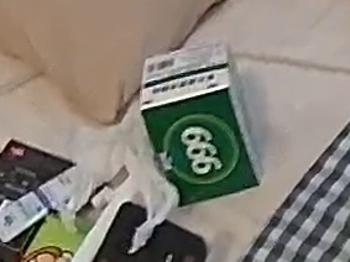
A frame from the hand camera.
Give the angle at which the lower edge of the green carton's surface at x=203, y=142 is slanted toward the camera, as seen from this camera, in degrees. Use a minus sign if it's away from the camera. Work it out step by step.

Normal (right, down, forward): x=-0.03, y=0.52, z=-0.85
Result: -32

